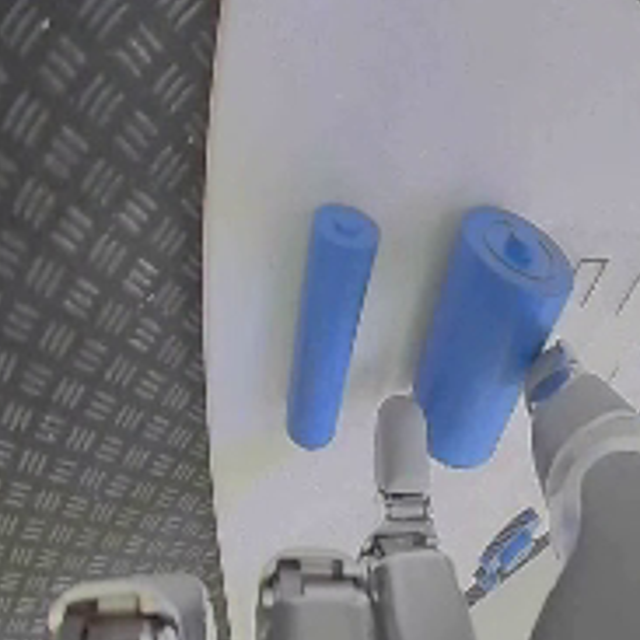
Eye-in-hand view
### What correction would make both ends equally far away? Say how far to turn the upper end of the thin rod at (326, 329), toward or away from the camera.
turn it 34 deg away from the camera

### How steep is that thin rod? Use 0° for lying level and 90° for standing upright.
4 deg

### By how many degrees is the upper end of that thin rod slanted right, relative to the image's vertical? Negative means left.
11

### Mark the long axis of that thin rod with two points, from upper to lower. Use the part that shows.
(352, 209) and (306, 448)

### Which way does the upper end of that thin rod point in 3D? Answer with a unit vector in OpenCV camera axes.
x=0.18, y=-0.83, z=-0.52

